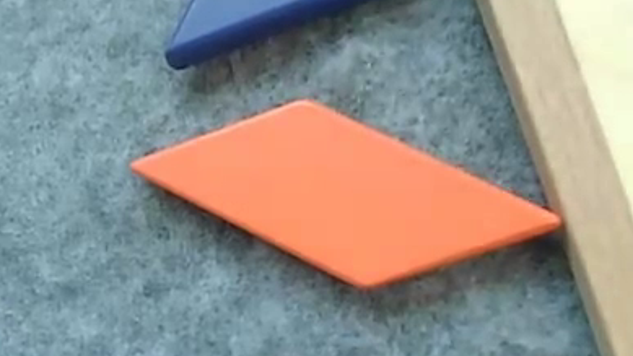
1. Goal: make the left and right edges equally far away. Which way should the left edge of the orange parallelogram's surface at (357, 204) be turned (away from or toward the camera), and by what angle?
turn it toward the camera by 4 degrees
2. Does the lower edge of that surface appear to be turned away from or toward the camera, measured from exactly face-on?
toward
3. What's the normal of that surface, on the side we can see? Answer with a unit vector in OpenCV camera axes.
[-0.12, -0.20, -0.97]
